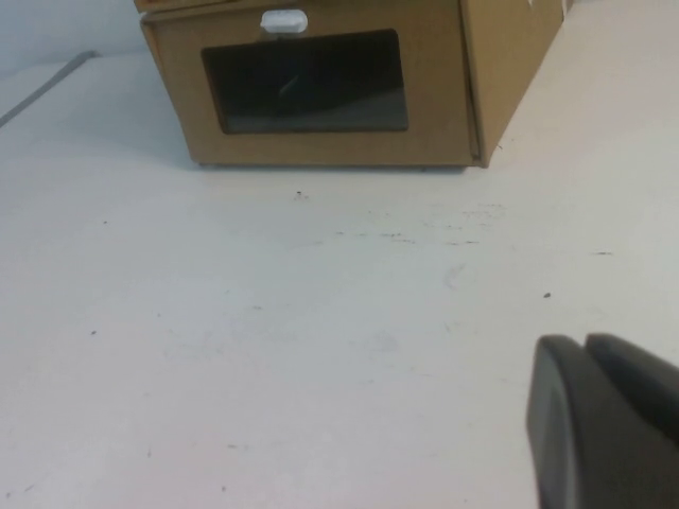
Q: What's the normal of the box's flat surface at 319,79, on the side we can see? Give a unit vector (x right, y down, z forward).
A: (-0.44, 0.62, -0.65)
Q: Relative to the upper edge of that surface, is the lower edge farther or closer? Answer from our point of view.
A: Farther.
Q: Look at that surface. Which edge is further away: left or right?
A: Left.
